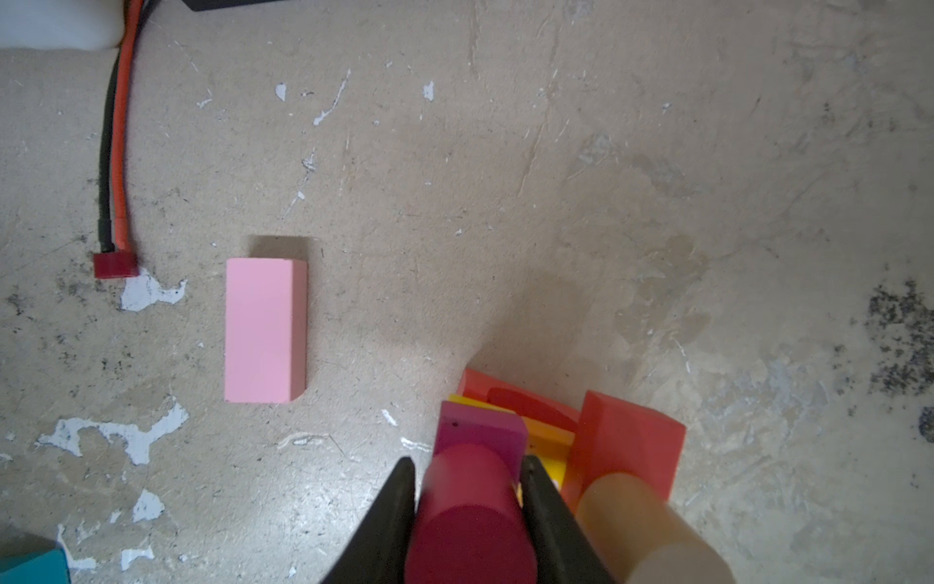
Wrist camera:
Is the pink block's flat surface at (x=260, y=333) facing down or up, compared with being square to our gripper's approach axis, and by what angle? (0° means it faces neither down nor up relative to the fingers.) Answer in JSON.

{"direction": "up", "degrees": 27}

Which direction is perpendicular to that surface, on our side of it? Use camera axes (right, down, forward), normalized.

x=0.02, y=0.01, z=-1.00

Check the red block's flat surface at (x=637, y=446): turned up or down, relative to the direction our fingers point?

Up

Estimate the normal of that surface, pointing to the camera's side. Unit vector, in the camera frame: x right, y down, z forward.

x=0.03, y=0.00, z=-1.00

